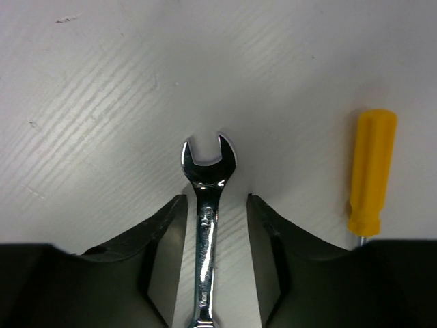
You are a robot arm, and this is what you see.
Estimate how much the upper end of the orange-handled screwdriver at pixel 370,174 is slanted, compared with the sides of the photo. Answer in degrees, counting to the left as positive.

-8

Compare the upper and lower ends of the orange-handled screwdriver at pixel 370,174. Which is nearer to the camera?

upper

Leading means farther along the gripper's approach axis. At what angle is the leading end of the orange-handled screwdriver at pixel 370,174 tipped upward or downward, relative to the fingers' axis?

65° up

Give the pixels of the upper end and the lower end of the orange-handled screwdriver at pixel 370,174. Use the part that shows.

379,109 and 360,237

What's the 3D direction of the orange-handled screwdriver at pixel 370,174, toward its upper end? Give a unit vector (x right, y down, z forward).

x=-0.10, y=-0.91, z=-0.41

